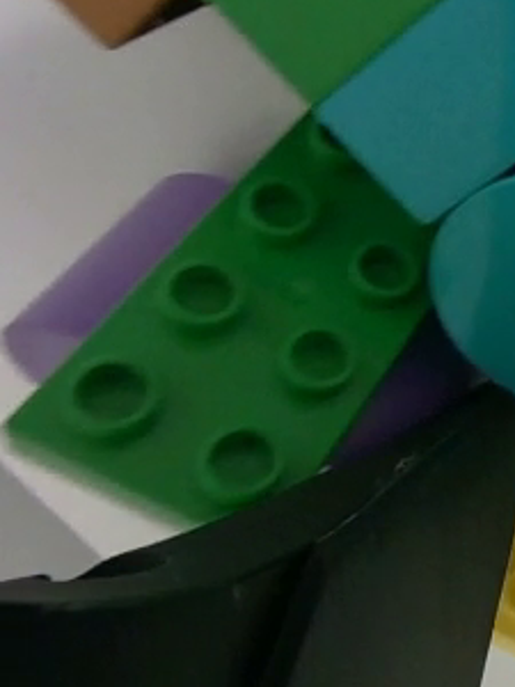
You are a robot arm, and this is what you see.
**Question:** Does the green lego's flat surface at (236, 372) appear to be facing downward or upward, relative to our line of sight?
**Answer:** up

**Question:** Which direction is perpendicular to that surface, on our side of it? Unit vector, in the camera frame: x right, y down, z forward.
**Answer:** [0.04, -0.31, -0.95]

